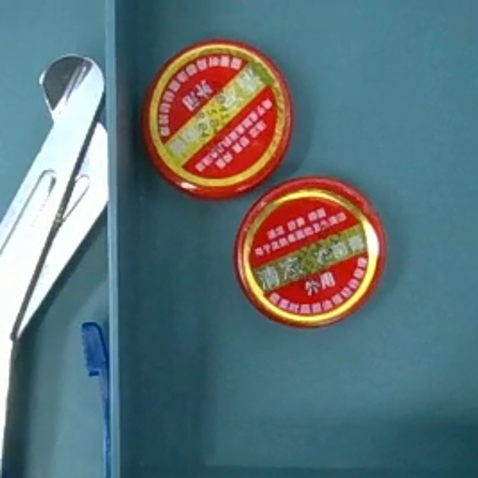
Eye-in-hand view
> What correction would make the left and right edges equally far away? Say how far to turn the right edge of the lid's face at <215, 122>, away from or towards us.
turn it away from us by 5 deg
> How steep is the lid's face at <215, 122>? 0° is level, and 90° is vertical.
6 deg
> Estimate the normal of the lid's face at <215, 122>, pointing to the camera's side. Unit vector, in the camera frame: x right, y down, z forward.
x=-0.05, y=-0.04, z=-1.00
